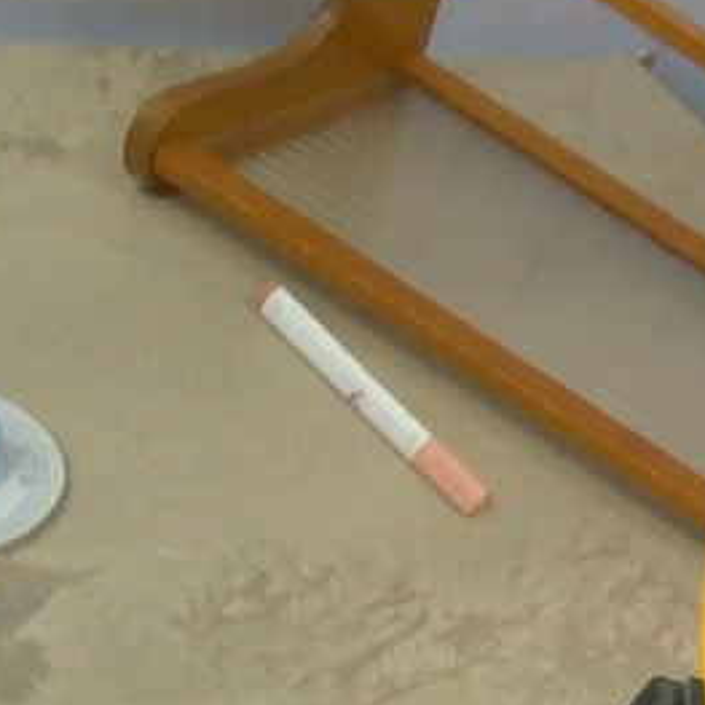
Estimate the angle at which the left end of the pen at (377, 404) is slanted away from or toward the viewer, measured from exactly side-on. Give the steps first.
Ends: left (265, 293); right (482, 509)
Axis, right to left (right, down, forward): [-0.61, -0.63, 0.49]
Result: away from the viewer by 27°
